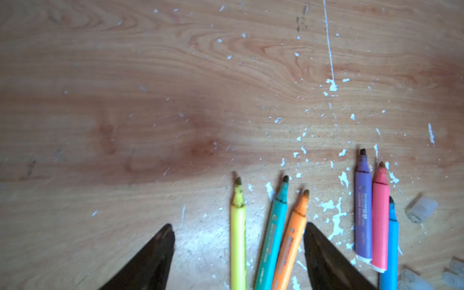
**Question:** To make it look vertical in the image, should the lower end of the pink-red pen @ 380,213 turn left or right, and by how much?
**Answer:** Turn it right by 2 deg.

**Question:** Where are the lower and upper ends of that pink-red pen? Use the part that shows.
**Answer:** 378,272 and 381,161

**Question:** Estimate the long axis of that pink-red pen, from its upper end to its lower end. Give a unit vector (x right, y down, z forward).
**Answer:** x=-0.08, y=1.00, z=-0.02

